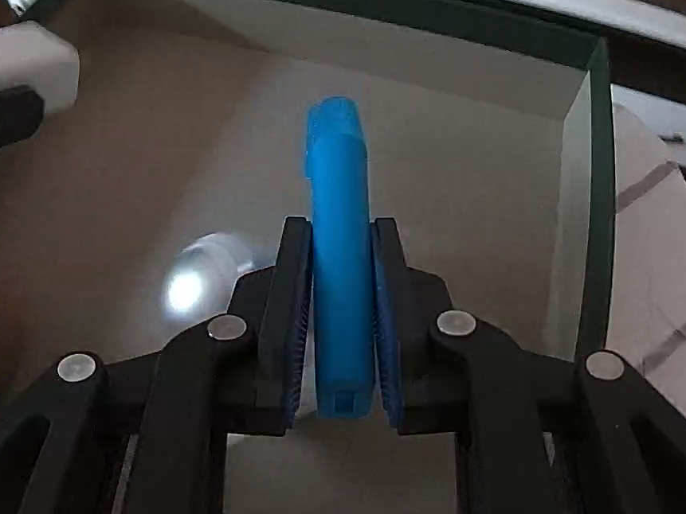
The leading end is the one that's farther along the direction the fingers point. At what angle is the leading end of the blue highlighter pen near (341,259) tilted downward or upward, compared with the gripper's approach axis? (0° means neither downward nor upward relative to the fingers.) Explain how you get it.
Ends: upper (333,97); lower (350,418)
Axis, lower to upper (right, down, forward): (-0.05, -0.88, 0.47)
Fingers: (-0.02, -0.53, 0.85)
Result: 30 deg upward
